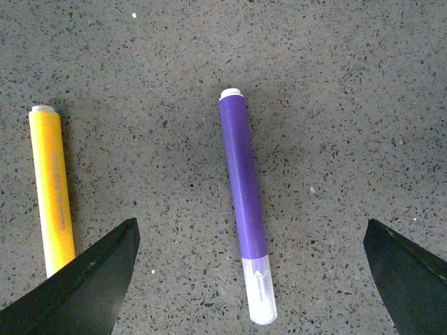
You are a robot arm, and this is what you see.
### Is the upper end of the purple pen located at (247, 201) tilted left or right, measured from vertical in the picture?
left

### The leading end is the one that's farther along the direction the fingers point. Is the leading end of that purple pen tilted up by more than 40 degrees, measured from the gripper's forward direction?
yep

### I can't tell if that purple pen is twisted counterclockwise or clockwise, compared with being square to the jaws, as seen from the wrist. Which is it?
counterclockwise

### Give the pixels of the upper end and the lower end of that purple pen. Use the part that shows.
(229, 88) and (265, 324)

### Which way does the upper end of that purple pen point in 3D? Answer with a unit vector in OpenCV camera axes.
(-0.15, -0.99, 0.09)

